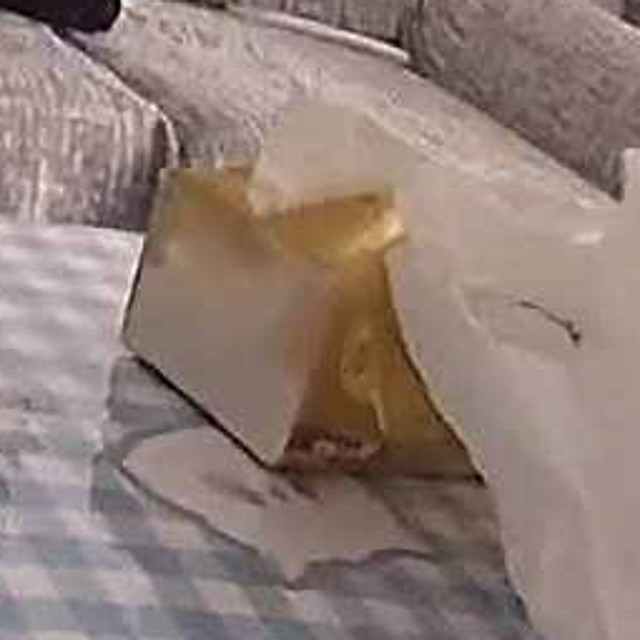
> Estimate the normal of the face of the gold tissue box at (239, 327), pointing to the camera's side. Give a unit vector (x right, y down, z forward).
x=-0.66, y=-0.07, z=-0.75
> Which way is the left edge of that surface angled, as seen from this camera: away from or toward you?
away
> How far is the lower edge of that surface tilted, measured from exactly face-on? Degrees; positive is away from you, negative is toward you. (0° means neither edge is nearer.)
-4
